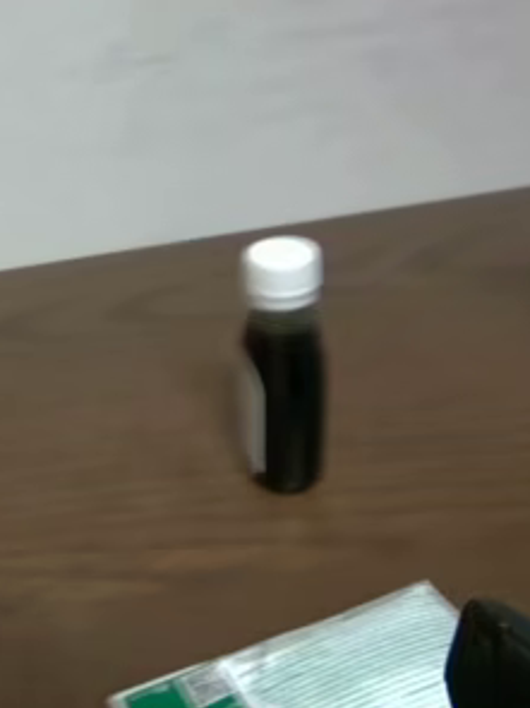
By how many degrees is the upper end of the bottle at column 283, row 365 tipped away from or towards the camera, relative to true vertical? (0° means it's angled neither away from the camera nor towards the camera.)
Away by 6 deg.

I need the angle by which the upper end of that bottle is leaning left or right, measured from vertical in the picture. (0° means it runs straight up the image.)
Left by 2 deg.

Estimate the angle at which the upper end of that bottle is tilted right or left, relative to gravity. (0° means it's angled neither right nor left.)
Left by 1 deg.

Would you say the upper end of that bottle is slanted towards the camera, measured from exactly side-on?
Yes.

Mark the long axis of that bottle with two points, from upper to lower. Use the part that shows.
column 279, row 237 and column 286, row 493

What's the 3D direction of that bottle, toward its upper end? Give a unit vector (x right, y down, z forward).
[-0.04, -0.90, -0.43]

